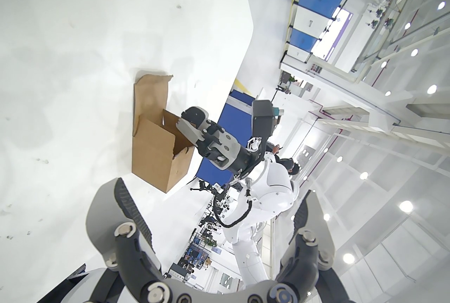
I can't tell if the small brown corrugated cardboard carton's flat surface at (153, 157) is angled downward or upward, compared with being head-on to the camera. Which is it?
Down.
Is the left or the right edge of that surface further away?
Left.
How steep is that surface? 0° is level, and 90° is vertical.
84 degrees.
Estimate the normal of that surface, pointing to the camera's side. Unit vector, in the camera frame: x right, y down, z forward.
x=-0.22, y=0.35, z=-0.91
